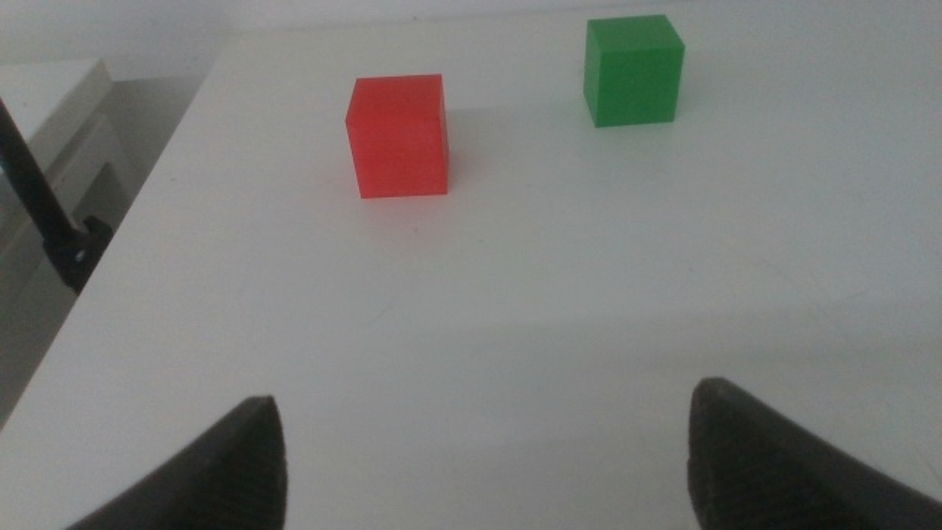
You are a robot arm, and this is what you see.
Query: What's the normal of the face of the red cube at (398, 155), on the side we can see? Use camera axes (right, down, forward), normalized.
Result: [0.00, 0.68, -0.73]
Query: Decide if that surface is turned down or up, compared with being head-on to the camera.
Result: Down
